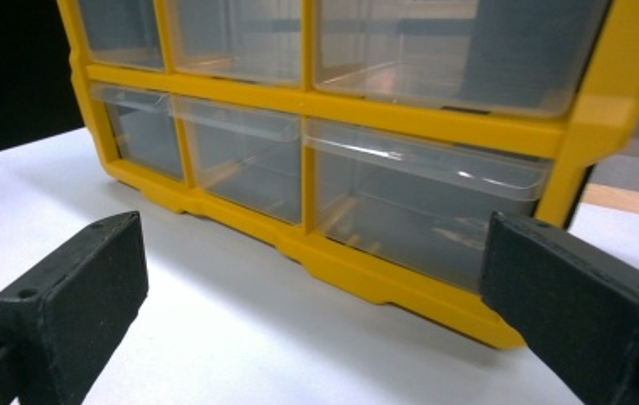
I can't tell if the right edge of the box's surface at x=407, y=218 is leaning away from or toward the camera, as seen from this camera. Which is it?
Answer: toward
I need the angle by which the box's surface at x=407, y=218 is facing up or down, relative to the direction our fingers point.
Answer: 13 degrees down
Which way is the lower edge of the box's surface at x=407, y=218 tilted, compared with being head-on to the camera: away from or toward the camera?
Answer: away
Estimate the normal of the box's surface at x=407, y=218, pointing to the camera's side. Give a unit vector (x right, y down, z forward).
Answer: [-0.55, 0.40, -0.74]
